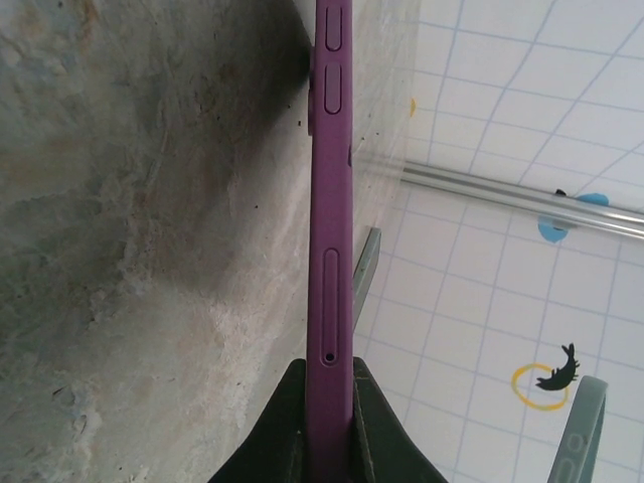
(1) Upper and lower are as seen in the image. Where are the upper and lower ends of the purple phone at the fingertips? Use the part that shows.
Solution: (332, 0) and (328, 482)
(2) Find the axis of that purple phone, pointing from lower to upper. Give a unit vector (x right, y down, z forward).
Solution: (0.01, -0.98, 0.19)
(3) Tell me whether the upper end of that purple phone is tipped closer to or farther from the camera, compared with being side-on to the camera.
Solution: Farther from the camera.
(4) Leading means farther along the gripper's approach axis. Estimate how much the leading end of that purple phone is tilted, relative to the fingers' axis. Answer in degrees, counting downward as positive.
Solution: -52
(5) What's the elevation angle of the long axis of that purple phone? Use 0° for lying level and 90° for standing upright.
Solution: 17°.
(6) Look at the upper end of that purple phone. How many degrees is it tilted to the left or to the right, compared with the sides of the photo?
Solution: 0°.
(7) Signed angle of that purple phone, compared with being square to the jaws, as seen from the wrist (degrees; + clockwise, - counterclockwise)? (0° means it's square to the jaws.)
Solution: 1
